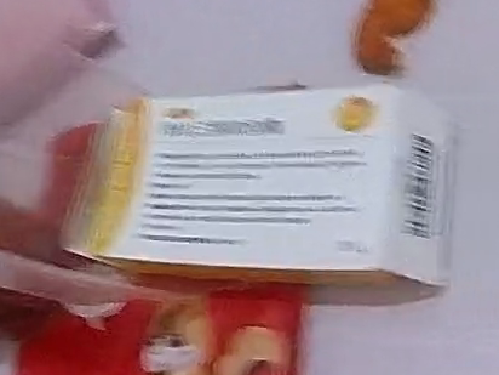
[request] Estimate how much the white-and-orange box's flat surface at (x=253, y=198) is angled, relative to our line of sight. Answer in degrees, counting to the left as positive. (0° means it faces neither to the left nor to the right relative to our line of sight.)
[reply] 24
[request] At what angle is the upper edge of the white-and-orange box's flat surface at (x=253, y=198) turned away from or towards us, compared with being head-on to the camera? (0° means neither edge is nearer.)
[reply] away by 22 degrees
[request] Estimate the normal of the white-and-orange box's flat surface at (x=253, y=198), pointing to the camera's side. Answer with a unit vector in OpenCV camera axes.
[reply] x=-0.38, y=-0.36, z=-0.85
